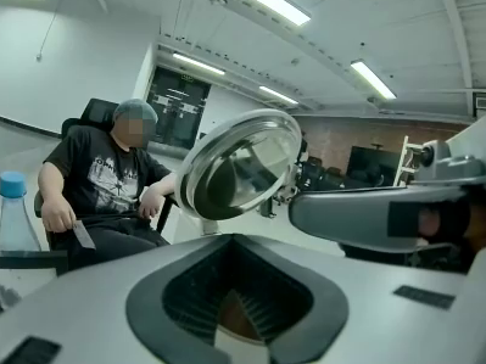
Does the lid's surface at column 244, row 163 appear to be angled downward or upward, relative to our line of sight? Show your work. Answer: Normal (right, down, forward): [0.53, 0.63, -0.57]
Result: Downward.
